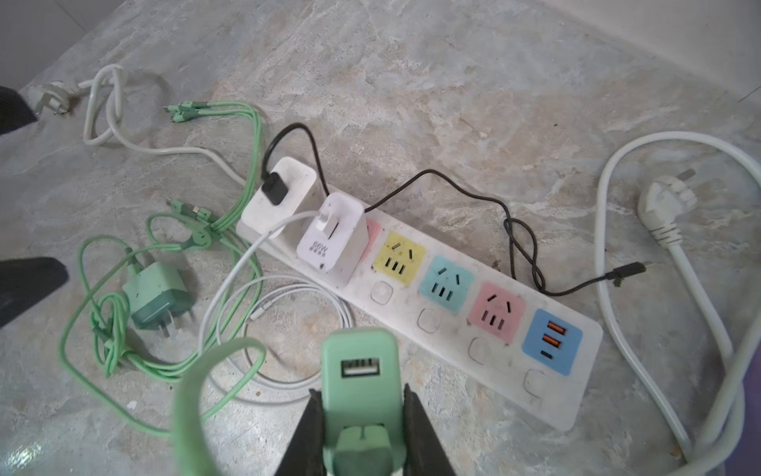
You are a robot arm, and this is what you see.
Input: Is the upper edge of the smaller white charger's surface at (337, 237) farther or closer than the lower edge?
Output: farther
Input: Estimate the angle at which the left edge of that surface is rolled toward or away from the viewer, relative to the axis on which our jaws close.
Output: 4 degrees away
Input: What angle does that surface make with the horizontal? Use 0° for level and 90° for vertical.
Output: 2 degrees
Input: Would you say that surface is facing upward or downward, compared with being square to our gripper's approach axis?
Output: up
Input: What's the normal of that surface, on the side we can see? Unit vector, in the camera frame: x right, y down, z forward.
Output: (-0.01, -0.35, -0.94)
